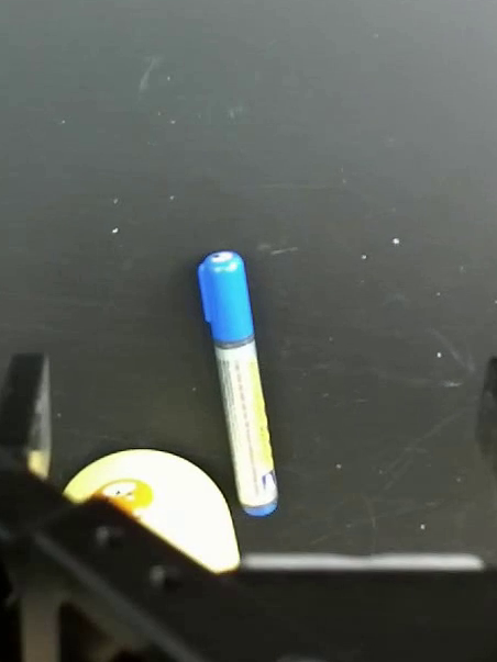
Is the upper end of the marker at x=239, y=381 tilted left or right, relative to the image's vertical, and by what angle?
left by 10°
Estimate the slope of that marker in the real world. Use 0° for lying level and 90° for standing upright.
1°
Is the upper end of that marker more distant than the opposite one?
no
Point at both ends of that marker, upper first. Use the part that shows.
x=217, y=252 and x=262, y=515
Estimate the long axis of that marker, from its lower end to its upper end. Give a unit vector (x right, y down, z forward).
(-0.14, -0.89, -0.43)
